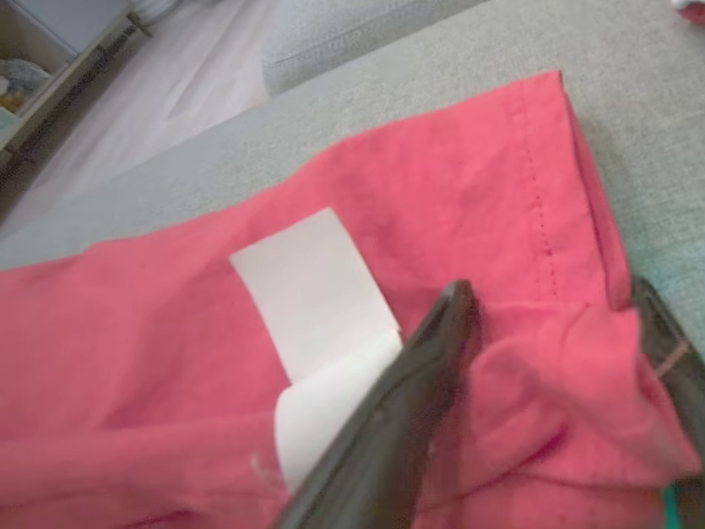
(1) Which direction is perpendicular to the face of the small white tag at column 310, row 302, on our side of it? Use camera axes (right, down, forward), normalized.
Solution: x=-0.33, y=-0.28, z=-0.90
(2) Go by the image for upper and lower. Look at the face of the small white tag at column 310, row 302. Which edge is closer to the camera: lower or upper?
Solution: the lower edge
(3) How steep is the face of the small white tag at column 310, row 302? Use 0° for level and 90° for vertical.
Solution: 26°
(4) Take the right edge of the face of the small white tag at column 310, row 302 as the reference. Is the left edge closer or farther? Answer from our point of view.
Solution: farther
